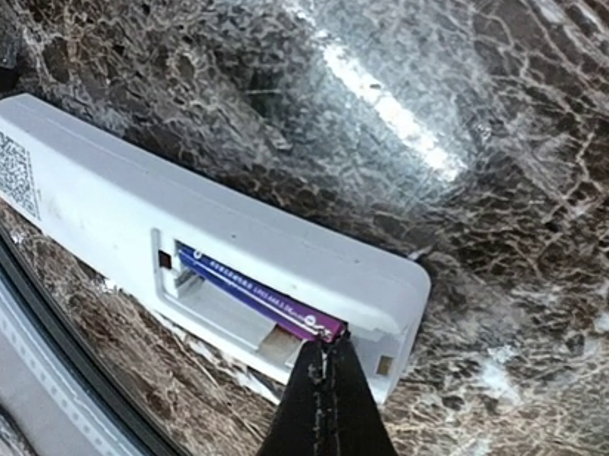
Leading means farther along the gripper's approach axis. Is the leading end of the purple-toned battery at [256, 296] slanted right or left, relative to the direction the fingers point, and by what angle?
left by 60°
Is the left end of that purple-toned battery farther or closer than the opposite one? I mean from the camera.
farther
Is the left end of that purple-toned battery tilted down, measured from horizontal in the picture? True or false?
false
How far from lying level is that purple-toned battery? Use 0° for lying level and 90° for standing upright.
0°
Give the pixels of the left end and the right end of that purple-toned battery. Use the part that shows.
[175, 248] and [340, 339]
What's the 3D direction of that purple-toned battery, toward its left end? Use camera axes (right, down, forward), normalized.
x=-0.85, y=-0.40, z=0.35
